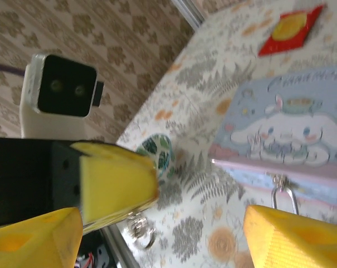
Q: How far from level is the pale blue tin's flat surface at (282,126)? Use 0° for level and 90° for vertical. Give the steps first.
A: Normal (right, down, forward): (-0.66, -0.54, -0.52)
Up: (-0.66, -0.55, -0.51)
Result: 1°
